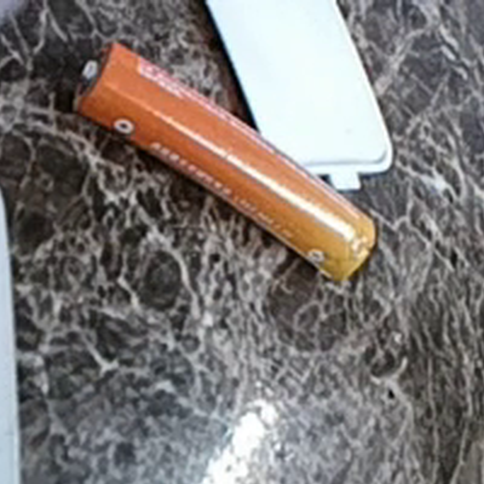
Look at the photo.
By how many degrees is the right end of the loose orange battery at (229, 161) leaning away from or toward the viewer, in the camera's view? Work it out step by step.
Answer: Ends: right (364, 263); left (86, 72)
Axis, left to right (right, down, forward): [0.76, 0.50, 0.41]
Result: 22 degrees away from the viewer
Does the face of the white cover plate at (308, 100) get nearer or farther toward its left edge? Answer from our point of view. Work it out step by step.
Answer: Normal (right, down, forward): [0.60, -0.25, -0.76]
Result: Nearer
